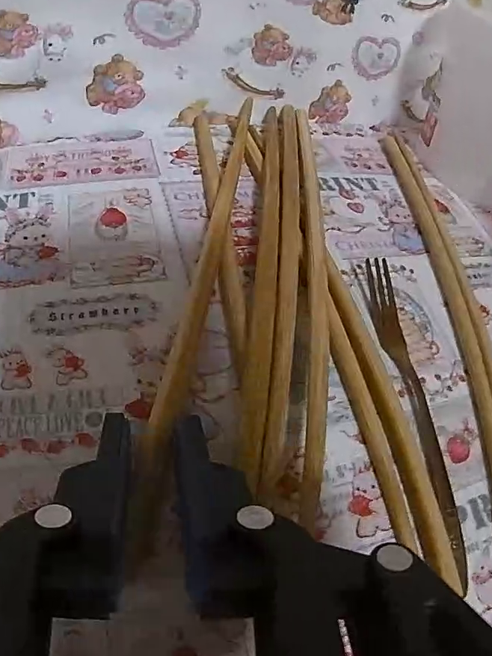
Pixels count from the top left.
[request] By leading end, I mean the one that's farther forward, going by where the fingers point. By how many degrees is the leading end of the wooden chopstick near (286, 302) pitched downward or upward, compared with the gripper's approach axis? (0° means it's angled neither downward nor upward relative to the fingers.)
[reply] 39 degrees up
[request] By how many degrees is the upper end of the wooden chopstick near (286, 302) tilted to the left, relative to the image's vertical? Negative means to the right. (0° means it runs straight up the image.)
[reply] -4
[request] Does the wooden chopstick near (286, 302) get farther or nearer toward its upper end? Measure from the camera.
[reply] farther
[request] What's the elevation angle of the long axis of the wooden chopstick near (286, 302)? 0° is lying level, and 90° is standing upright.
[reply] 2 degrees
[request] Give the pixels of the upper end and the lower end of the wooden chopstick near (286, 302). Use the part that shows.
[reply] (290, 105) and (265, 498)
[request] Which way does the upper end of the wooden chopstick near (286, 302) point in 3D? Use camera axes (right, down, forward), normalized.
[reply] (0.11, -0.81, 0.58)
